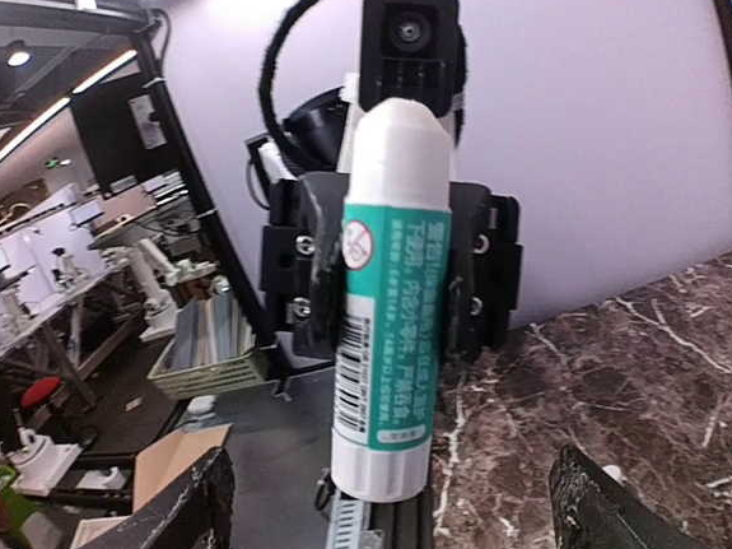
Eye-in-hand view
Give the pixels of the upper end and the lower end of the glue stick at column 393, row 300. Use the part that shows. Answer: column 405, row 99 and column 379, row 502
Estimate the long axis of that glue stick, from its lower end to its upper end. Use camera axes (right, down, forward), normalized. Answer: (0.06, -0.99, -0.10)
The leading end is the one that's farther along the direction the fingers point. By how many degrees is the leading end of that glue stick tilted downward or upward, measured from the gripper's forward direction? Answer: 67 deg upward
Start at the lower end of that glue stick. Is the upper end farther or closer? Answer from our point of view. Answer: Closer
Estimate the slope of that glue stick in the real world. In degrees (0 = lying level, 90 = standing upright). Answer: 62 deg
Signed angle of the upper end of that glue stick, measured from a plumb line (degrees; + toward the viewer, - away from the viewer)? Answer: -15
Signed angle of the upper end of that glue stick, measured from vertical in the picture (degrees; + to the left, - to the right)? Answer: -4
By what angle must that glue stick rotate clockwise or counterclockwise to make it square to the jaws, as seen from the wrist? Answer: Turn it 4 deg counterclockwise
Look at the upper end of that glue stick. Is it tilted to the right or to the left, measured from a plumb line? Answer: To the right
